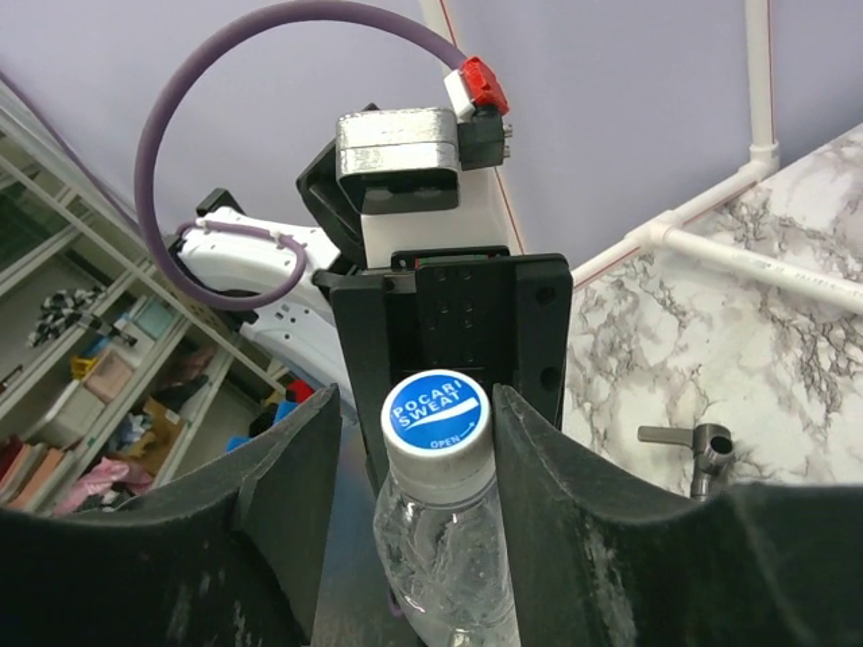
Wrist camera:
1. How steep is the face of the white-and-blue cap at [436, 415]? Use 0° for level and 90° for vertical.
29 deg.
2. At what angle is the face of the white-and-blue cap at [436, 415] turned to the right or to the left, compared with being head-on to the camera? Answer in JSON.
{"direction": "left", "degrees": 13}
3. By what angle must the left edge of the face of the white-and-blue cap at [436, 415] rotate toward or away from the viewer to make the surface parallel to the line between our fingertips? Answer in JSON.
{"turn": "toward", "degrees": 9}
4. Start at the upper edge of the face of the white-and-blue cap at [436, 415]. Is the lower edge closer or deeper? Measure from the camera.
Closer.
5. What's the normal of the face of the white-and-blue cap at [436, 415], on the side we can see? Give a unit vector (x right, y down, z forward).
(-0.19, -0.73, -0.66)
